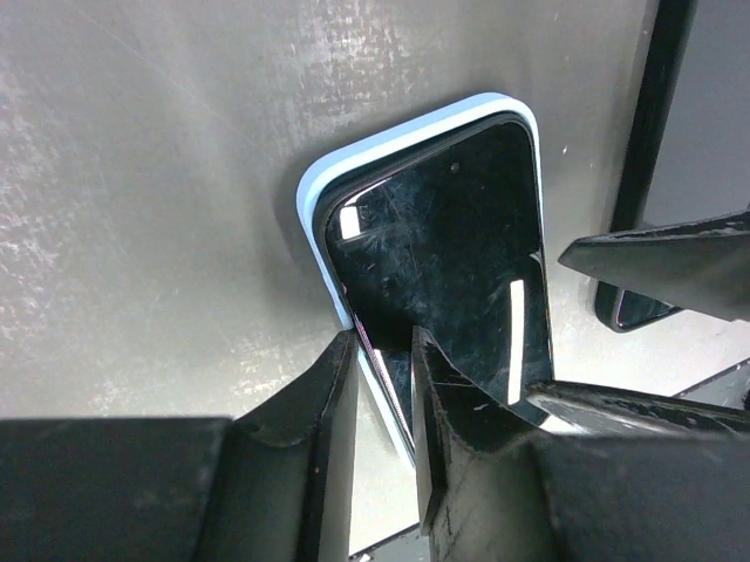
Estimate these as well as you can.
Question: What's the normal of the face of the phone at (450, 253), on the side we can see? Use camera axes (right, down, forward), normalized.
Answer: x=0.40, y=0.45, z=-0.80

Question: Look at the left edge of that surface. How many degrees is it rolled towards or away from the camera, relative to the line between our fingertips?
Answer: towards by 25°

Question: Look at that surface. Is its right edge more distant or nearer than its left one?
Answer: more distant

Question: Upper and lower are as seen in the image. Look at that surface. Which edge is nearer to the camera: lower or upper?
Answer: upper

